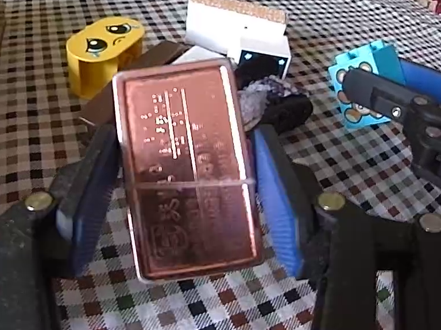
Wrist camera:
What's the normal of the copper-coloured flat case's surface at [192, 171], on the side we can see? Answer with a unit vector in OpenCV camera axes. x=0.11, y=-0.05, z=-0.99
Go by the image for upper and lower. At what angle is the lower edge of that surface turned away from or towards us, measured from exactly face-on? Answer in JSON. {"direction": "towards", "degrees": 2}
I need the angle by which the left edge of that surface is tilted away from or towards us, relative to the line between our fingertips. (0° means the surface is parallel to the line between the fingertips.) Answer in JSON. {"direction": "none", "degrees": 0}
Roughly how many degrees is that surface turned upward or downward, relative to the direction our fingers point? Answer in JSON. {"direction": "up", "degrees": 38}
